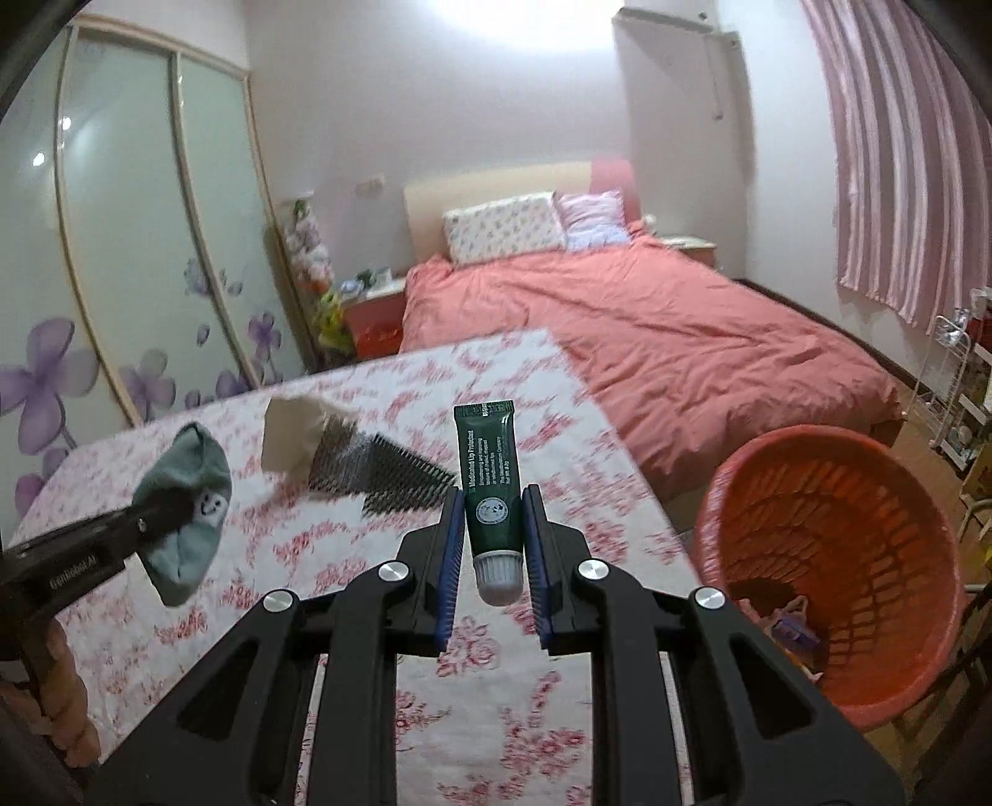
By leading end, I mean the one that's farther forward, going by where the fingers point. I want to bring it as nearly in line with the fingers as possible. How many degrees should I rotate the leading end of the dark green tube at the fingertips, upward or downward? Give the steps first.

Ends: upper 482,403; lower 503,606
Axis, lower to upper (right, down, forward): x=-0.10, y=-0.76, z=0.64
Fingers: x=0.00, y=-0.26, z=0.97
Result: Turn it 35° down

